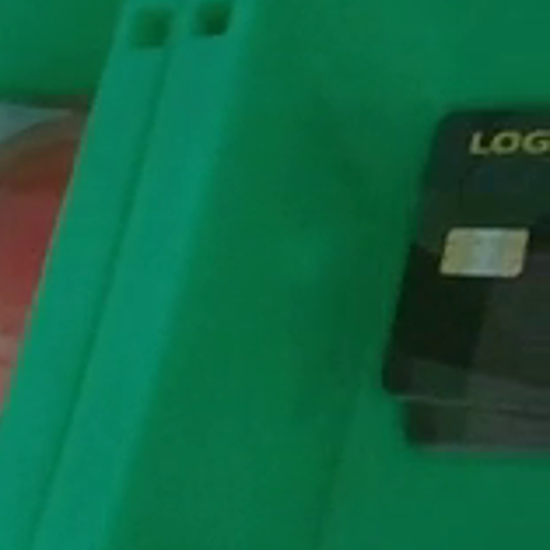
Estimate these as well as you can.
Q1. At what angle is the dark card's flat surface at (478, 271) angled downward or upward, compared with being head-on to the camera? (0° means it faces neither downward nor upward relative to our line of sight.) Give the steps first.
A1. Normal (right, down, forward): x=-0.29, y=-0.37, z=-0.89
Result: Up by 22 degrees

